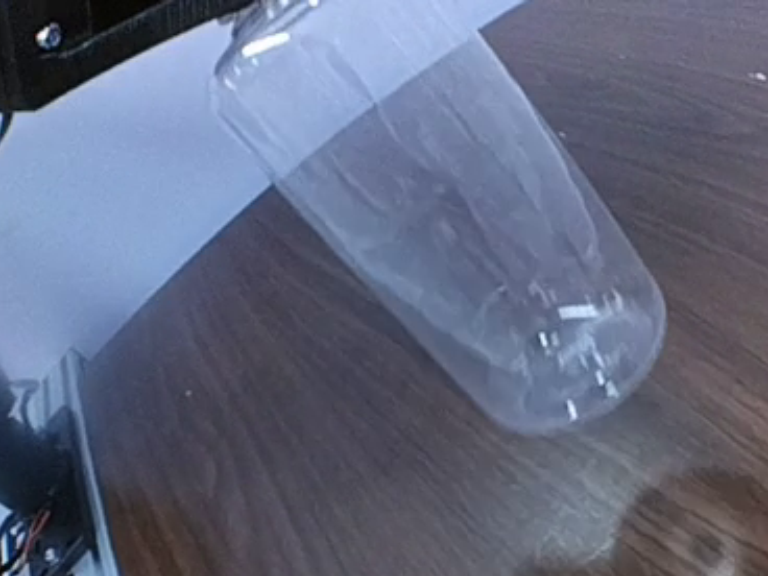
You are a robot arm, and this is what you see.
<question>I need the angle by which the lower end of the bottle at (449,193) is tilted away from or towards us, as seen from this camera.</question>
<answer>Away by 13°</answer>
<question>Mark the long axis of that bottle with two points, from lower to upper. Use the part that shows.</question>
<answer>(626,395) and (263,0)</answer>
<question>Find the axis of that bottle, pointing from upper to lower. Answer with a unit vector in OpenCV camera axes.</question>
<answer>x=0.69, y=0.68, z=0.23</answer>
